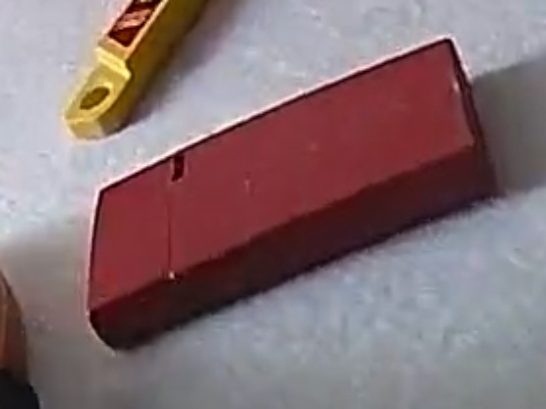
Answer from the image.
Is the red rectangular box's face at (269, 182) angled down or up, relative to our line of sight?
Up.

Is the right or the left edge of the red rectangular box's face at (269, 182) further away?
The left edge.

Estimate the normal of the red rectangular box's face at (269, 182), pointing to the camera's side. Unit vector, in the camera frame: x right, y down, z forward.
[-0.42, -0.68, -0.60]

